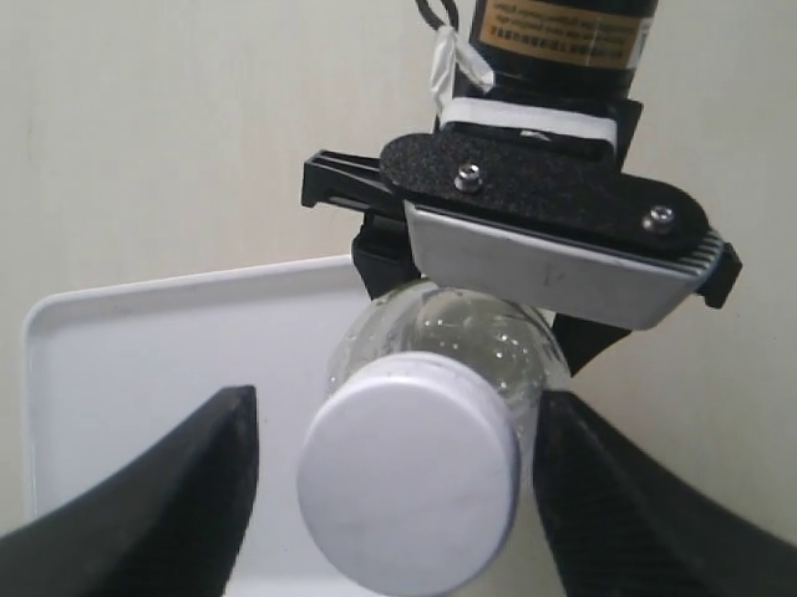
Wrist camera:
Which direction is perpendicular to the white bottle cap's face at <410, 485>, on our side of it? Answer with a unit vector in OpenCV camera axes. x=-0.24, y=-0.04, z=-0.97
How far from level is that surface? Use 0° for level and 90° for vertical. 2 deg.
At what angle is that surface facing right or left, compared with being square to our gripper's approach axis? 15 deg left.
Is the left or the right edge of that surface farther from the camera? The left edge.
